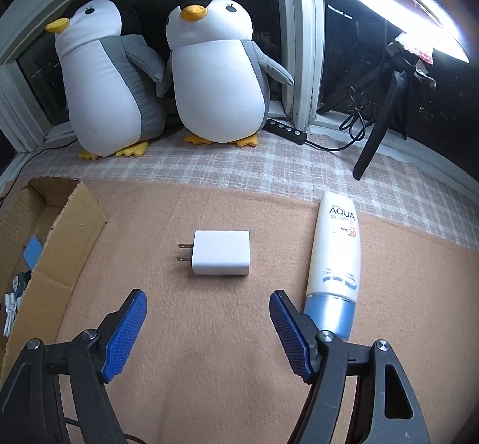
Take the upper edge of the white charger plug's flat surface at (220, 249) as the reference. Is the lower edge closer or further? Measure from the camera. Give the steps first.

Normal (right, down, forward): x=-0.01, y=-0.54, z=-0.84
Result: closer

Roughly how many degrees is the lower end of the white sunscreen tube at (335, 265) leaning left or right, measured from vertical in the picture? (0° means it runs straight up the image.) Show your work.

Ends: lower (325, 339); upper (334, 191)
Result: 3° left

